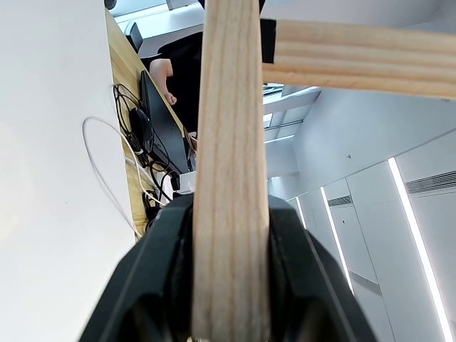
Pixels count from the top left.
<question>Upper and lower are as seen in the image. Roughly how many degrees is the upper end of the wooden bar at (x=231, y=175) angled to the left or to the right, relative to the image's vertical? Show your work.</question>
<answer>Ends: upper (x=230, y=0); lower (x=231, y=341)
Result: 0°</answer>
